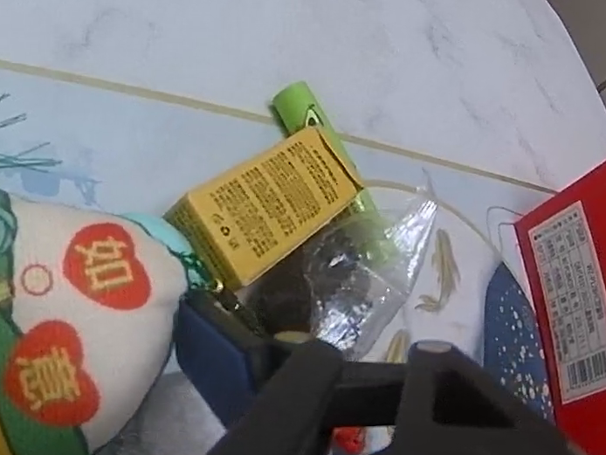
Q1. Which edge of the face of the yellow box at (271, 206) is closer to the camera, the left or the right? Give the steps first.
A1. Normal (right, down, forward): x=0.63, y=-0.39, z=-0.67
Result: left

